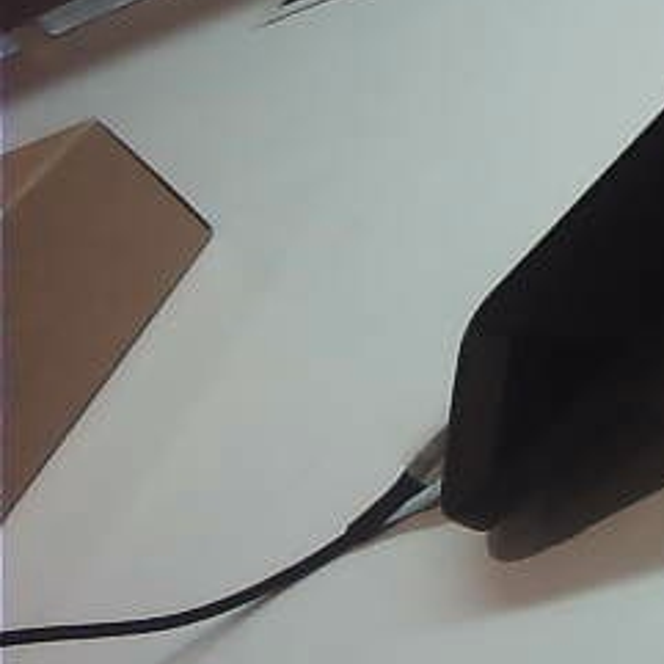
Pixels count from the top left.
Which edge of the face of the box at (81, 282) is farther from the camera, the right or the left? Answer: The right edge.
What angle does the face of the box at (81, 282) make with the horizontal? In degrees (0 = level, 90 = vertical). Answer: 89°.
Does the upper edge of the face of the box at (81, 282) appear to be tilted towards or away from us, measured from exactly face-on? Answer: Away.
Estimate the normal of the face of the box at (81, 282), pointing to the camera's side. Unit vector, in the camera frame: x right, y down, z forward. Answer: x=0.69, y=-0.20, z=-0.70
